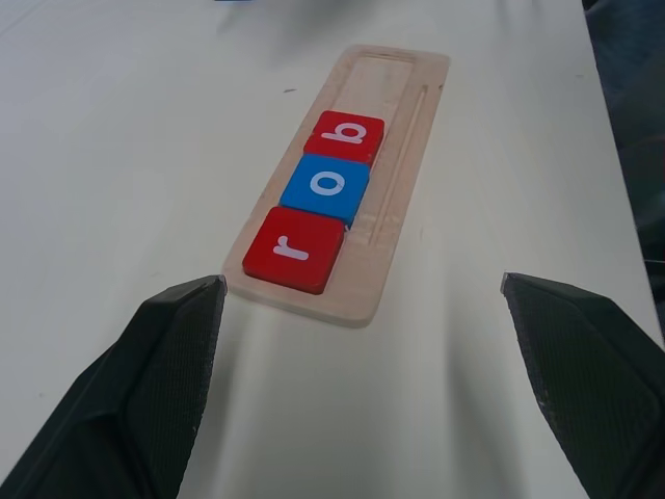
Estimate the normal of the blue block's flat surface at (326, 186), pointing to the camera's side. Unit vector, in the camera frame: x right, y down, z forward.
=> x=-0.05, y=-0.57, z=-0.82
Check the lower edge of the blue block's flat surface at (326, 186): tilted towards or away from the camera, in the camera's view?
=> Towards
